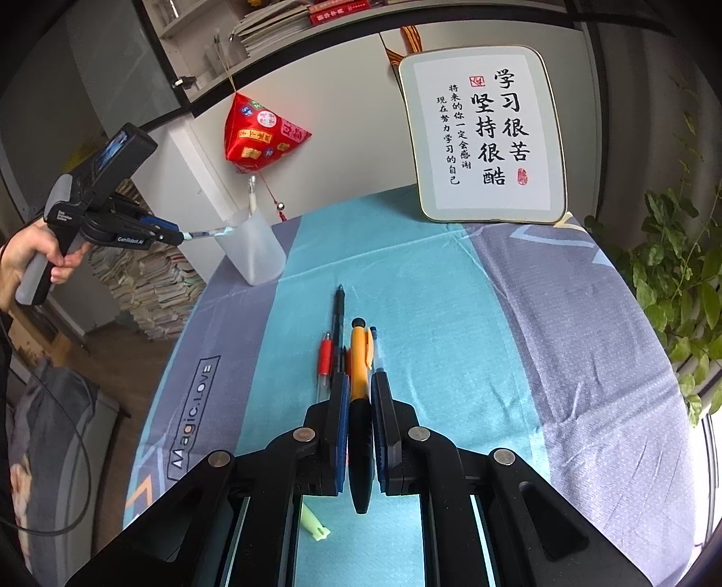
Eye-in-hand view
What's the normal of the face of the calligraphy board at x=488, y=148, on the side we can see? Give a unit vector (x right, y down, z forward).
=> [-0.45, 0.37, -0.82]
